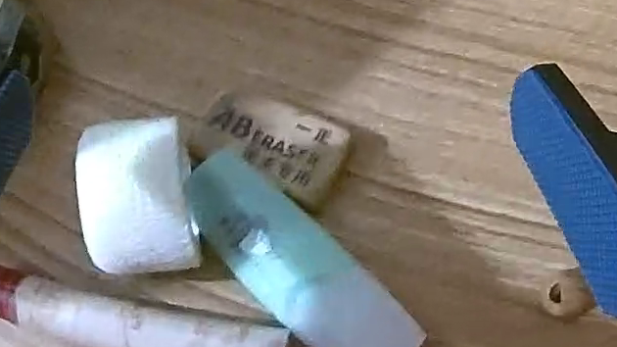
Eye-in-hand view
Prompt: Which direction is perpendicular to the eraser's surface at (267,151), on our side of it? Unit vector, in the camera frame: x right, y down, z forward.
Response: [-0.07, -0.29, -0.95]

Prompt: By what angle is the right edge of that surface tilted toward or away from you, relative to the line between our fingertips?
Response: toward by 7°

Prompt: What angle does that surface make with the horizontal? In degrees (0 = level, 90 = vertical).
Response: 3°

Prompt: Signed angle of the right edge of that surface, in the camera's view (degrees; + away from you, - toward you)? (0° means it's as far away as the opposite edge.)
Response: -8

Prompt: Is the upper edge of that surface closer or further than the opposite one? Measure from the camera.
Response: further

